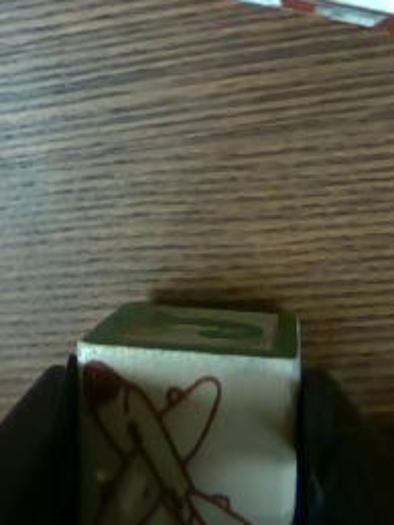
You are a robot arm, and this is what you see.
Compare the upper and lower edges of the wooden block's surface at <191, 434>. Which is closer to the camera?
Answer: The upper edge.
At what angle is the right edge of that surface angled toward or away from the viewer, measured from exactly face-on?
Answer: 8° toward the viewer.
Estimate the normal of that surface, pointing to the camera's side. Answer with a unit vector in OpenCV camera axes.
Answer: x=-0.12, y=0.19, z=-0.97
